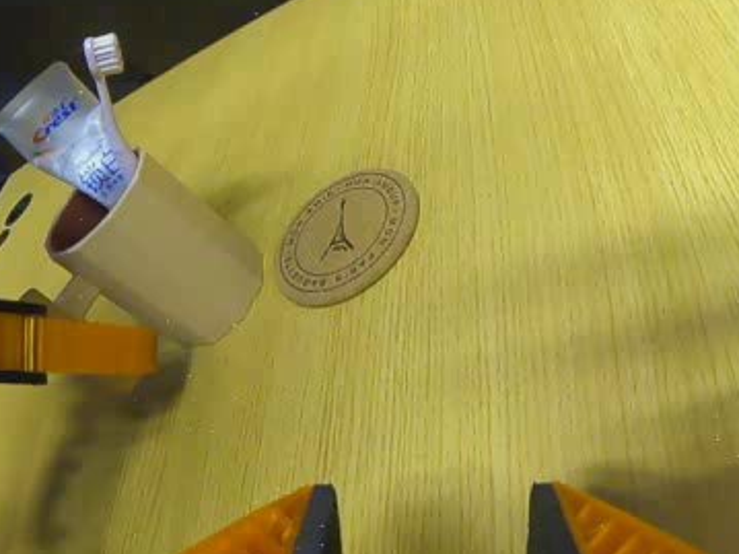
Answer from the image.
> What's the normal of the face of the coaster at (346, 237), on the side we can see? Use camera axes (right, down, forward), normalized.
x=-0.57, y=-0.52, z=-0.64
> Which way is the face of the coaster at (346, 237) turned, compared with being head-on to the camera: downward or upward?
up
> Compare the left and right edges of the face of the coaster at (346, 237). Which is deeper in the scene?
left
